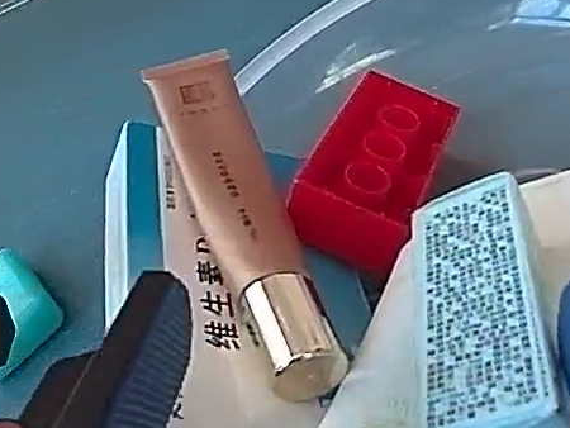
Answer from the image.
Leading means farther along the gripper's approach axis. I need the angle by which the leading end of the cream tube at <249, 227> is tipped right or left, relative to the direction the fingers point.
Left by 24 degrees.
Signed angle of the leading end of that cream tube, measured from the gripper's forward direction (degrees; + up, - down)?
20
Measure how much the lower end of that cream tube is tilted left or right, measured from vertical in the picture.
Right by 22 degrees.
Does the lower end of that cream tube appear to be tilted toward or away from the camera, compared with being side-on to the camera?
Toward the camera.
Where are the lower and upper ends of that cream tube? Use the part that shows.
<322, 396> and <182, 56>
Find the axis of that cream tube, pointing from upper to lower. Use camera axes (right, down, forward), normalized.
(0.30, 0.65, -0.69)
